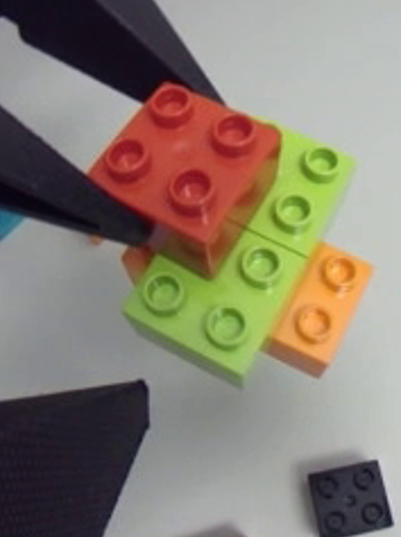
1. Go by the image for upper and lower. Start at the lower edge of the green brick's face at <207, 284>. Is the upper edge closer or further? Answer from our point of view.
Further.
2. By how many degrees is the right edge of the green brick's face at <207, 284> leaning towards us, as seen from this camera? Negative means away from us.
6
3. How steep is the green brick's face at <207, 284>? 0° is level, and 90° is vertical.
13 degrees.
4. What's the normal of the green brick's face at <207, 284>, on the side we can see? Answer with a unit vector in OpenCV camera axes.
x=-0.10, y=-0.38, z=-0.92
